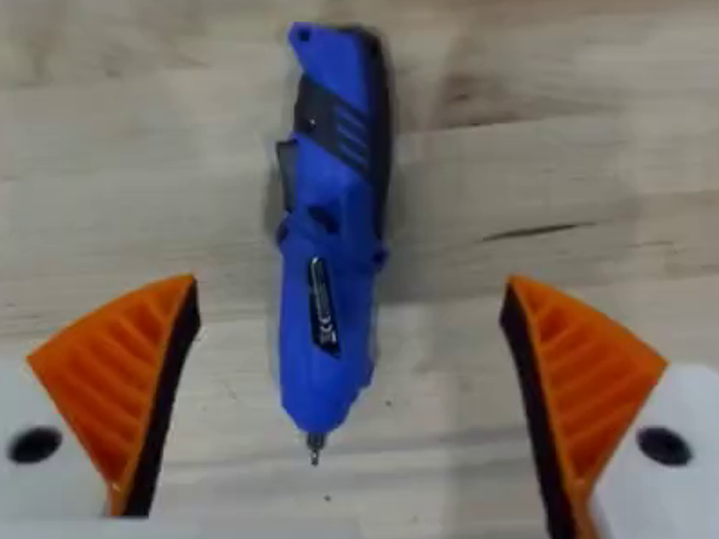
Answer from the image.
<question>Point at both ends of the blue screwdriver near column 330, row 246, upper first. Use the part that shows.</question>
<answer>column 341, row 25 and column 320, row 464</answer>
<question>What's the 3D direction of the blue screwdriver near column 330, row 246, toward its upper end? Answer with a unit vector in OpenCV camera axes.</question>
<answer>x=0.05, y=-0.99, z=-0.14</answer>
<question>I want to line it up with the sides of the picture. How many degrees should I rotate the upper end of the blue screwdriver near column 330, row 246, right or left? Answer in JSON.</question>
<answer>{"turn": "left", "degrees": 3}</answer>
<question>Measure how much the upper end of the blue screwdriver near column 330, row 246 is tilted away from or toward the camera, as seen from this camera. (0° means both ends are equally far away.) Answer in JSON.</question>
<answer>{"direction": "toward", "degrees": 7}</answer>
